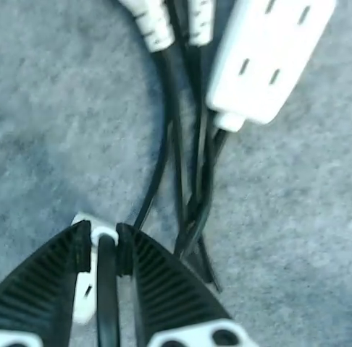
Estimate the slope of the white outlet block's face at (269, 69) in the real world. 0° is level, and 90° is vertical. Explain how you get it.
Normal (right, down, forward): x=0.07, y=0.47, z=-0.88
Up: x=0.04, y=0.38, z=-0.92
Result: 6°.
